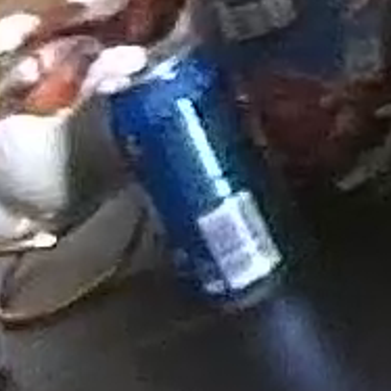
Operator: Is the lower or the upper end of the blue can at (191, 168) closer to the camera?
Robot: Upper.
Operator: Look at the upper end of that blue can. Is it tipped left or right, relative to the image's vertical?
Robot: Left.
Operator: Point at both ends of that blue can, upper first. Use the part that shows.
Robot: (139, 35) and (250, 298)
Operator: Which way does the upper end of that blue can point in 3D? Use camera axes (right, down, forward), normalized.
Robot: (-0.43, -0.88, -0.21)
